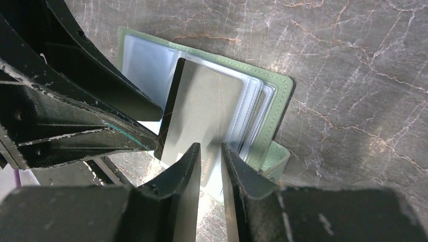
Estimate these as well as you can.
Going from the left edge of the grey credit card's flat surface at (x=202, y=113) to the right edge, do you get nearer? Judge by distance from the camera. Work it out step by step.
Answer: Normal (right, down, forward): [-0.46, 0.12, -0.88]
Result: Yes
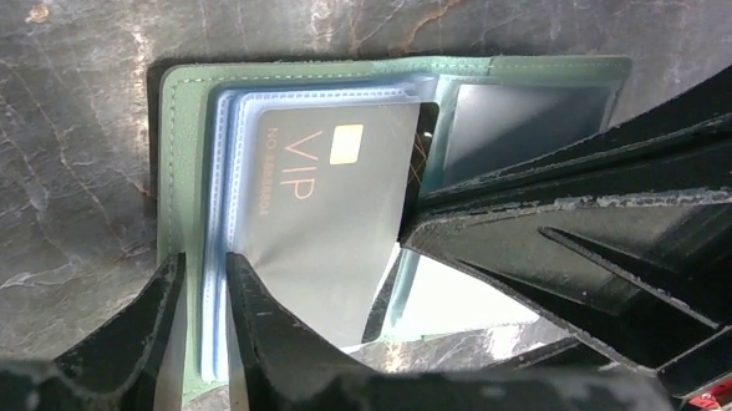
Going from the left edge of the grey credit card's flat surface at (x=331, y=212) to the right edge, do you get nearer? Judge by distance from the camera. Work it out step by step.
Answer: Normal (right, down, forward): [0.55, 0.40, -0.73]
Result: No
